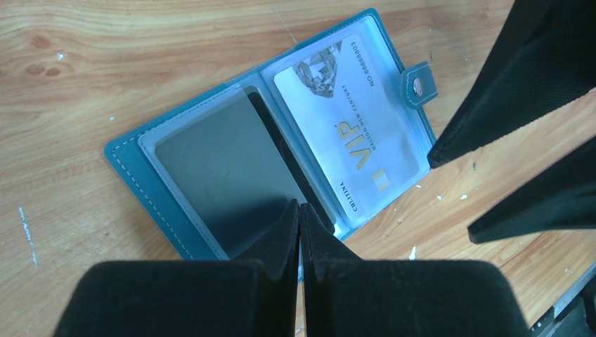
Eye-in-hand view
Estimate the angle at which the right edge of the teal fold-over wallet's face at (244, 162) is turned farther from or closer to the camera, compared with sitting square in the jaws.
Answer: 22 deg farther from the camera
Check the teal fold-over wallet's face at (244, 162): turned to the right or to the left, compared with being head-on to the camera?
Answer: To the right
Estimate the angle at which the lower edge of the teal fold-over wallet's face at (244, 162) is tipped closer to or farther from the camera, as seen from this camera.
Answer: 2 deg closer to the camera
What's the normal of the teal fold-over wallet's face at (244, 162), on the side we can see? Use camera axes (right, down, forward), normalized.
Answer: x=0.36, y=-0.01, z=-0.93
